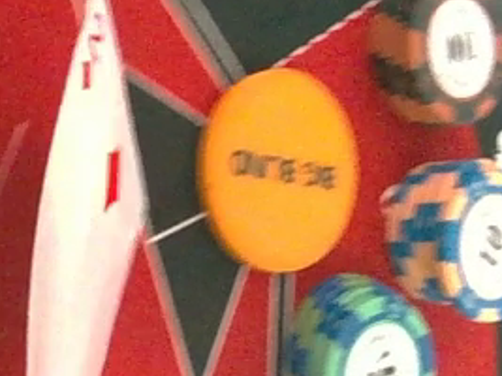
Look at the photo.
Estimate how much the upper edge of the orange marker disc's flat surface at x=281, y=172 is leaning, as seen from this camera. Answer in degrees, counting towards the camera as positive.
-5
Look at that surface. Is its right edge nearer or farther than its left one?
Farther
